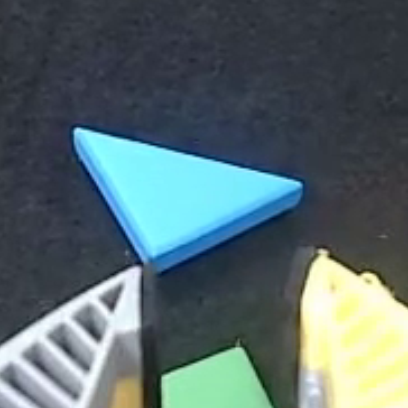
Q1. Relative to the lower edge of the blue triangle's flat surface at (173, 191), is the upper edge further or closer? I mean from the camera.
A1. Further.

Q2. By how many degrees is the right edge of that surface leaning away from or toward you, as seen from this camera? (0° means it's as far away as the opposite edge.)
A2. 0 degrees.

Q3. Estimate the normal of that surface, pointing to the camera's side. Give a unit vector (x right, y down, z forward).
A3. x=0.02, y=-0.55, z=-0.83

